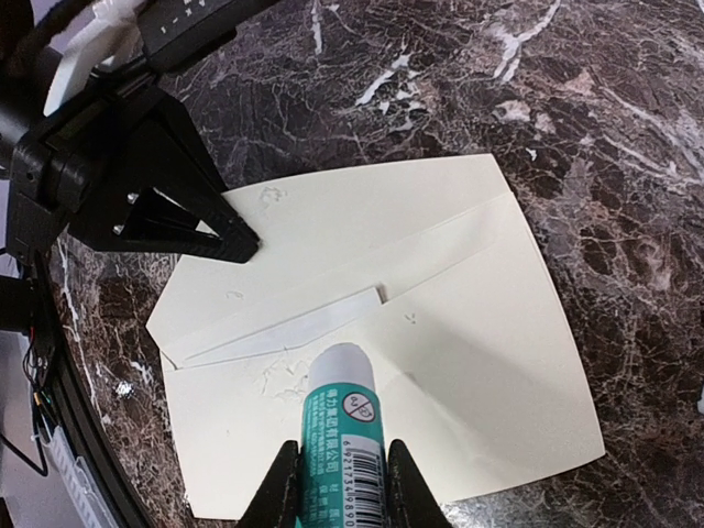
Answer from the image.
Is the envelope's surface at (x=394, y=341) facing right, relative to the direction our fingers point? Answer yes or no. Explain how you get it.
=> Normal (right, down, forward): x=-0.42, y=-0.17, z=-0.89
Fingers: x=-0.02, y=-0.43, z=0.90
Result: No
